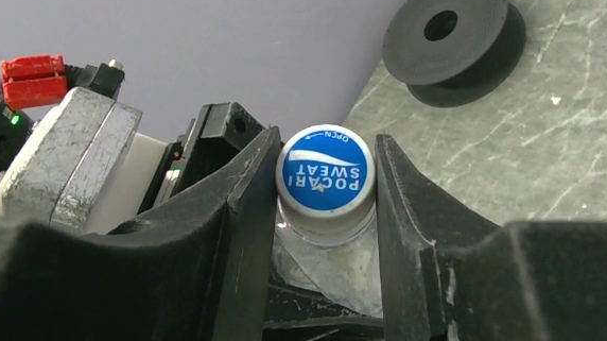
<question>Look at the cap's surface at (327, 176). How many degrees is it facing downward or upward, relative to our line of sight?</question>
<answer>13° upward</answer>
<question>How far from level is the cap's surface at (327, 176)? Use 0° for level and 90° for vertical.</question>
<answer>41°</answer>
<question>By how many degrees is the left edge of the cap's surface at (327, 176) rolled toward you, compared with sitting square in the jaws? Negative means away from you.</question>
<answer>1</answer>
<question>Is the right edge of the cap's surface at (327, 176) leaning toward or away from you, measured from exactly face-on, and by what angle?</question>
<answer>2° toward me</answer>
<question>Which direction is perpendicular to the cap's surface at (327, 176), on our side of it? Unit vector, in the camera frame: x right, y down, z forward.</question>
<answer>x=-0.08, y=-0.24, z=-0.97</answer>
